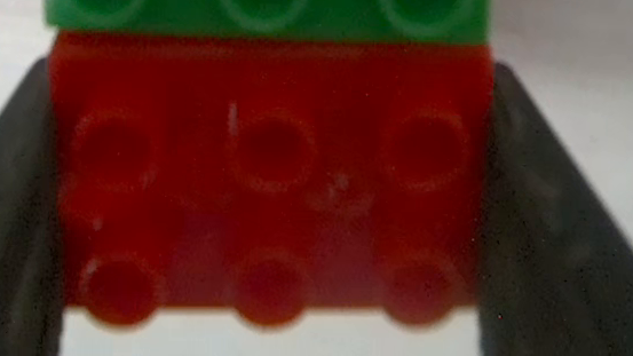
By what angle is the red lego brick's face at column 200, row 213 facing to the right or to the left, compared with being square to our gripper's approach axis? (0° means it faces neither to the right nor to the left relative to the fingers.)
left by 2 degrees

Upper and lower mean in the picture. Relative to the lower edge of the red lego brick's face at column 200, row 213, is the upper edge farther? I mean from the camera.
no

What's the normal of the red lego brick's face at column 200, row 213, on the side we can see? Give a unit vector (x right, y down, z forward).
x=0.01, y=0.66, z=-0.75

